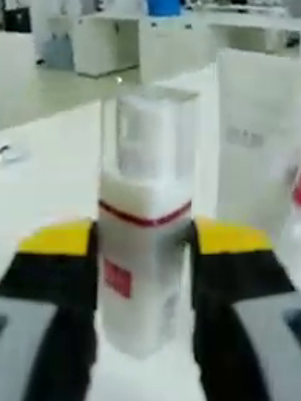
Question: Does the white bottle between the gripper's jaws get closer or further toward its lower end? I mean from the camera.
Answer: further

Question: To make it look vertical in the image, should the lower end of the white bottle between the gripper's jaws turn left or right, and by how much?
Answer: turn it 5 deg right

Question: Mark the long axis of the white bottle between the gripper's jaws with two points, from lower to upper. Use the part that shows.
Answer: (132,356) and (155,88)

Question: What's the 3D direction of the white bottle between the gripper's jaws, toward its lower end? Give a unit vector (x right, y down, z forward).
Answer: [-0.07, 0.90, 0.42]

